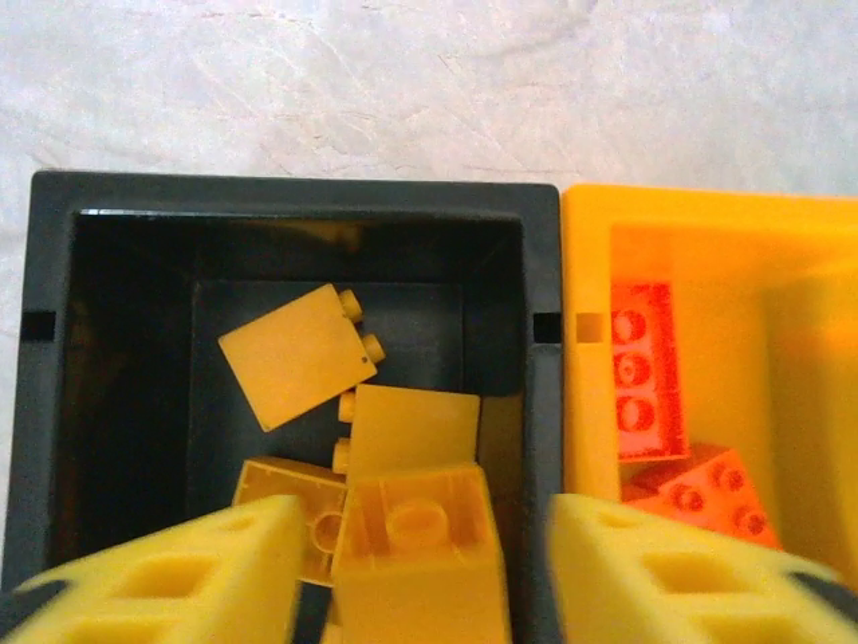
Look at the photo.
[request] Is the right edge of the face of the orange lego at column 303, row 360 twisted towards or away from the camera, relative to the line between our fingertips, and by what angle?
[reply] away from the camera by 5 degrees
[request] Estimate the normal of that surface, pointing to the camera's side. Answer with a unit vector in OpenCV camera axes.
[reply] (0.11, -0.10, -0.99)
